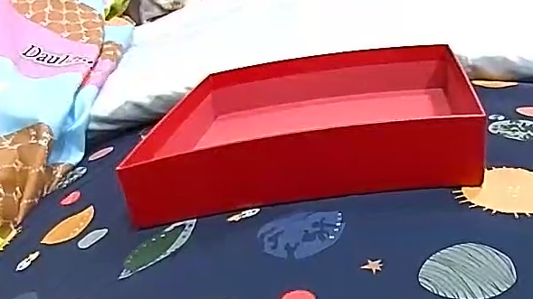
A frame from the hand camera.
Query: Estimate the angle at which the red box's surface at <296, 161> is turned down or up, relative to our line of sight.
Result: 25 degrees down
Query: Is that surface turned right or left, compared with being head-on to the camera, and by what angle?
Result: 7 degrees left
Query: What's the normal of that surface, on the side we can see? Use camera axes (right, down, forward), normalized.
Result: x=-0.15, y=0.40, z=-0.90
